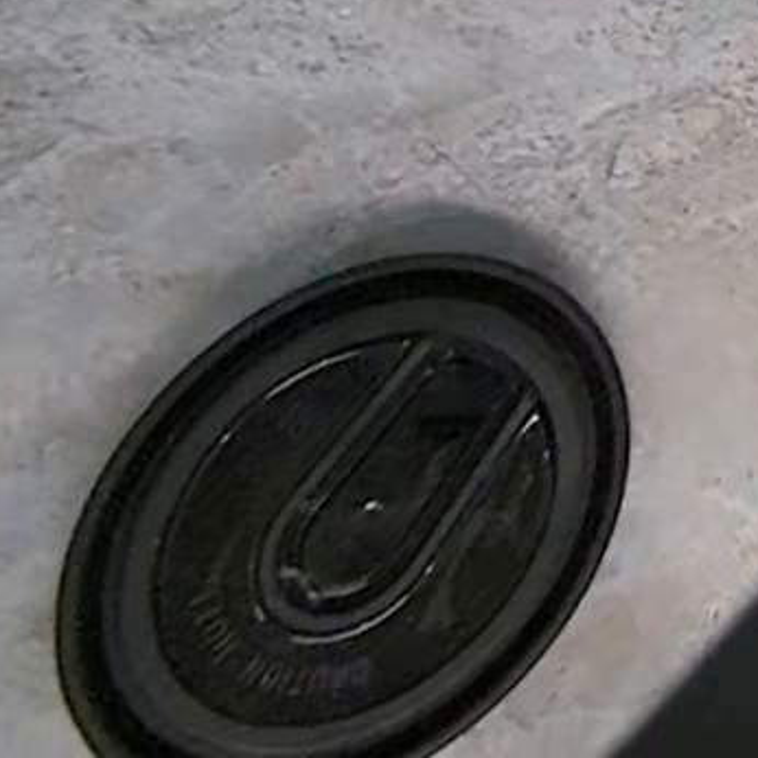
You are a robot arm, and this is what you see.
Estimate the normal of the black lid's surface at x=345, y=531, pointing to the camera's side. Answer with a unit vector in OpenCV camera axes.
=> [0.03, -0.03, -1.00]
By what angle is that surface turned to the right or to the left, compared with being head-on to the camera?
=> 1° to the right
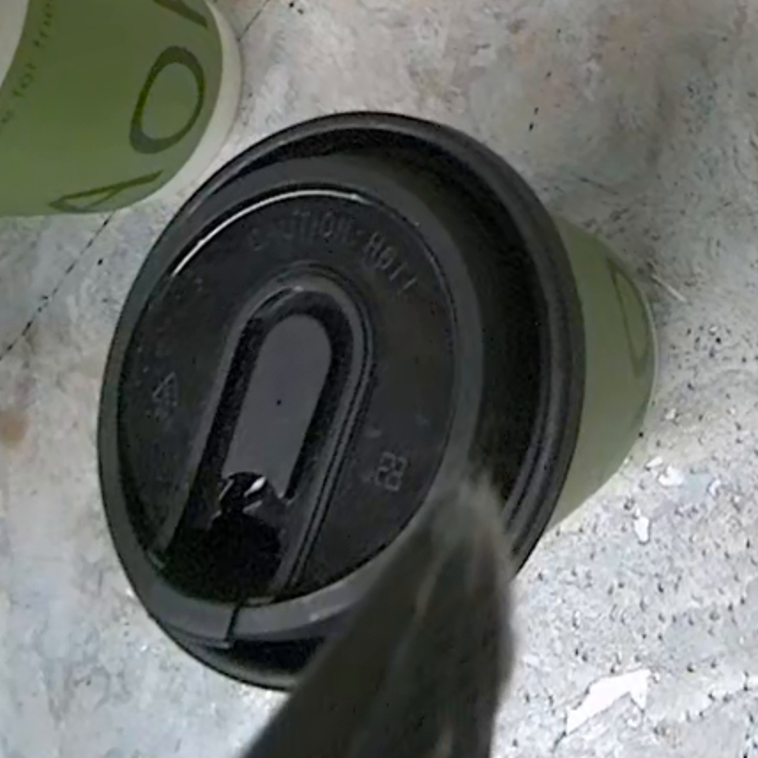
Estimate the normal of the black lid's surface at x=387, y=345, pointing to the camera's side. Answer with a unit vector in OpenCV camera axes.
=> [-0.45, -0.03, -0.89]
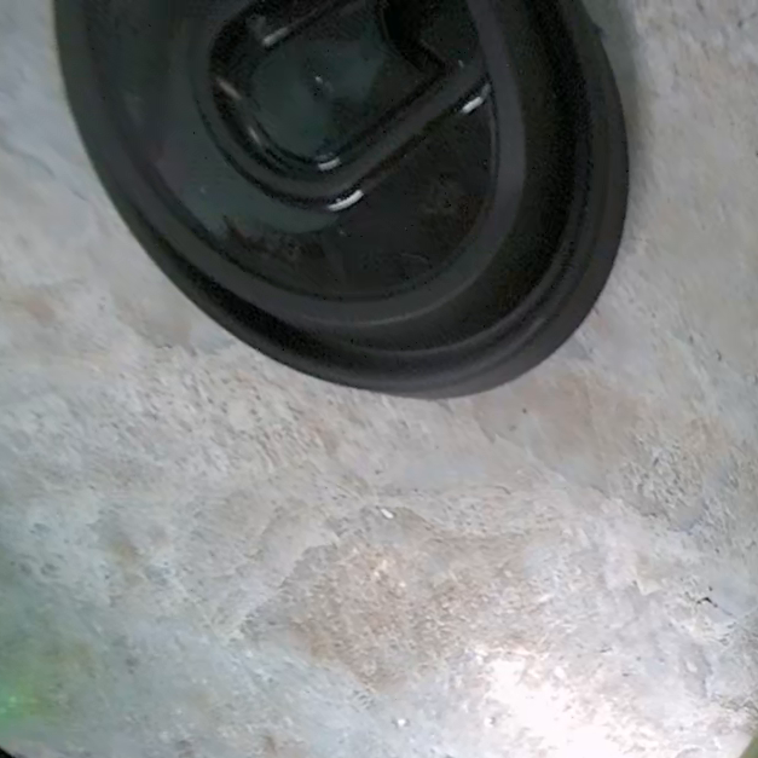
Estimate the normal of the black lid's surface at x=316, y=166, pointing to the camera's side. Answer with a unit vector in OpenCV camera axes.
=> [-0.38, -0.01, -0.92]
